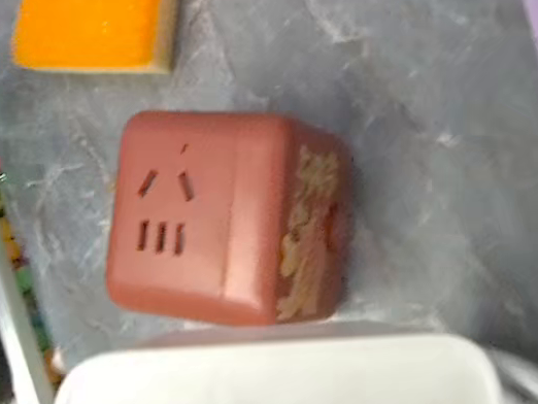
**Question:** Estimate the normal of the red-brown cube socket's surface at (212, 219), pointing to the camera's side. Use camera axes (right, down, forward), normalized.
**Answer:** (-0.40, -0.04, -0.92)

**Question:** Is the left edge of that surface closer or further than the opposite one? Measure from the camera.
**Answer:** further

